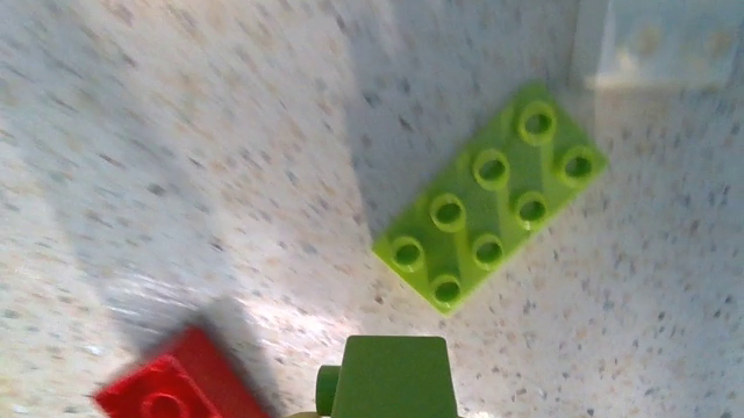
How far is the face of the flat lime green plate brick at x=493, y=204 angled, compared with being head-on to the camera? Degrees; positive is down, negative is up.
8

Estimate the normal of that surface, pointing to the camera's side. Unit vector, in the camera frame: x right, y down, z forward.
x=-0.06, y=0.14, z=-0.99

